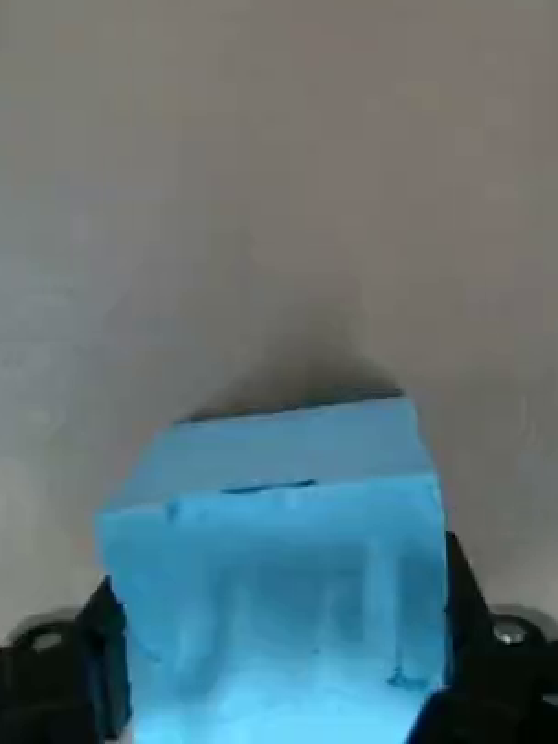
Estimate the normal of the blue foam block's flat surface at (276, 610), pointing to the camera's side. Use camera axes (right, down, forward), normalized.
(-0.08, 0.16, -0.98)

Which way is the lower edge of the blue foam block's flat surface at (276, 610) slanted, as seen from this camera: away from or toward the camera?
Away.

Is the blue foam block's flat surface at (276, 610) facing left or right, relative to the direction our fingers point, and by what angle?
0°.

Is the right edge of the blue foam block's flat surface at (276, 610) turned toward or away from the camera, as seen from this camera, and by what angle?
Toward by 5°.

